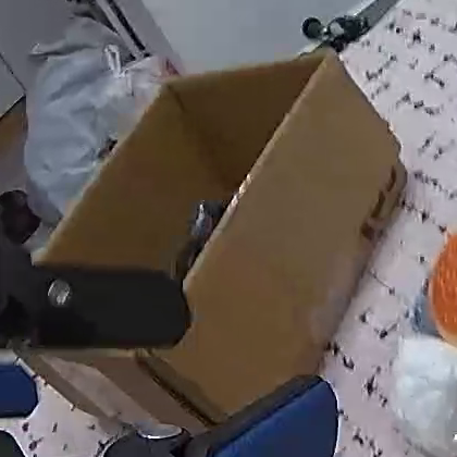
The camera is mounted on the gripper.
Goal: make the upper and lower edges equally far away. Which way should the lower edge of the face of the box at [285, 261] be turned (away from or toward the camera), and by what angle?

Turn it 3° away from the camera

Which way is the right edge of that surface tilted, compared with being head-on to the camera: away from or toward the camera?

Away

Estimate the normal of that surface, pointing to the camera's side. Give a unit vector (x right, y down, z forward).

(0.64, -0.06, -0.77)

